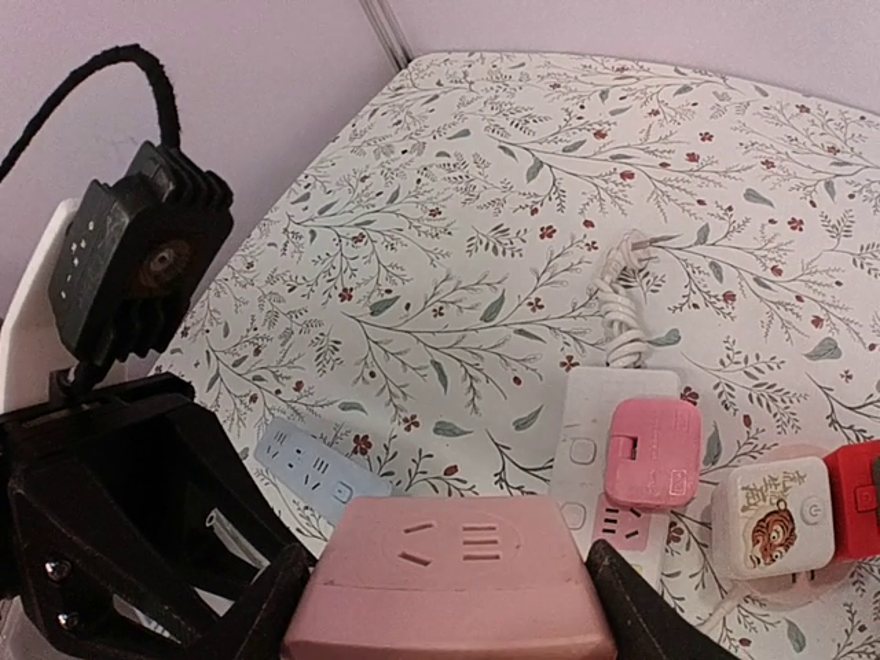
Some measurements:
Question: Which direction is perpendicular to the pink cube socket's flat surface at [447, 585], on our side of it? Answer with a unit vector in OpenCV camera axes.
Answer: [-0.02, -0.99, -0.10]

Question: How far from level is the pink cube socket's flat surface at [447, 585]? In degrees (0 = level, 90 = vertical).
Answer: 55°

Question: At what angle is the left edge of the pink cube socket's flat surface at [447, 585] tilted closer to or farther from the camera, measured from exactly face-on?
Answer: 2° farther

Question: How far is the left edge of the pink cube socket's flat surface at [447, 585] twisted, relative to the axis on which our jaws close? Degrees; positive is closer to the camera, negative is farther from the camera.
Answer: 0

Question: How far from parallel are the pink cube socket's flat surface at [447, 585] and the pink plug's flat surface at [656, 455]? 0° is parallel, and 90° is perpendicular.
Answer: 54°

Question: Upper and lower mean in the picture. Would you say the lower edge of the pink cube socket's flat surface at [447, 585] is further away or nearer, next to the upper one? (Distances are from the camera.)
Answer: nearer

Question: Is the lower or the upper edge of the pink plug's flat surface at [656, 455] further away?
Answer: upper

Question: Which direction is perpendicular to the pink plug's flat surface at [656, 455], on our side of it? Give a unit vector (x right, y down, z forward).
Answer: [-0.40, -0.51, -0.76]

